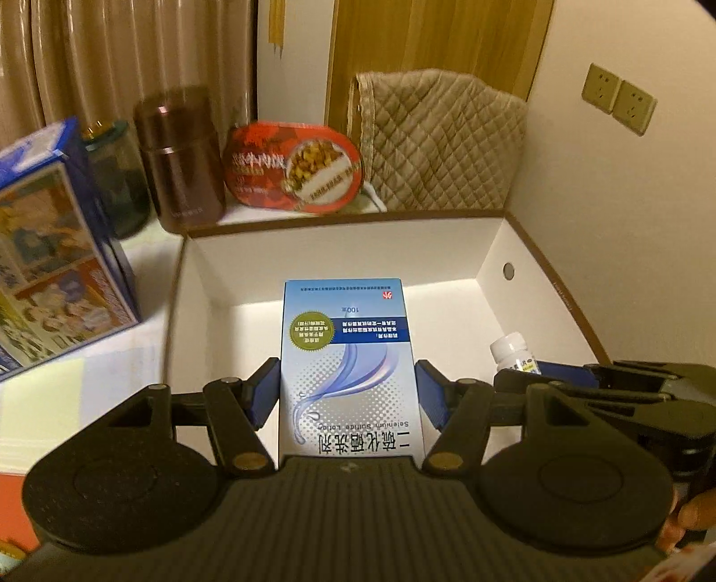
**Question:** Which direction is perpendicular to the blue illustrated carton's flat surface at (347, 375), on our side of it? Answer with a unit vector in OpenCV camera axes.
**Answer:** [0.05, -0.55, -0.83]

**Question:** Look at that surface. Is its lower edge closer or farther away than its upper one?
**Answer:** closer

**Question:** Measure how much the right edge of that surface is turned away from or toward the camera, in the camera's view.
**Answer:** 1 degree away

